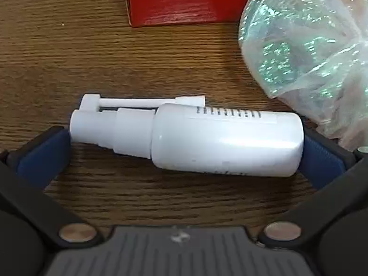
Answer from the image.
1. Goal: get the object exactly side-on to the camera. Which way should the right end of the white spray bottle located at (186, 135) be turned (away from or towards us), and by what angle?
turn it away from us by 11 deg
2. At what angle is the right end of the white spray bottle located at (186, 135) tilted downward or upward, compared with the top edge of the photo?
downward by 8 deg
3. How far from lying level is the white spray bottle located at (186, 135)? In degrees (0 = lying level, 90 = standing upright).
8 deg
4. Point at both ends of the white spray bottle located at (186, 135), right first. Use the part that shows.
(303, 148) and (70, 116)
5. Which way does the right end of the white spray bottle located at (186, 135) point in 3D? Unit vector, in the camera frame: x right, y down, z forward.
(0.98, 0.14, -0.17)
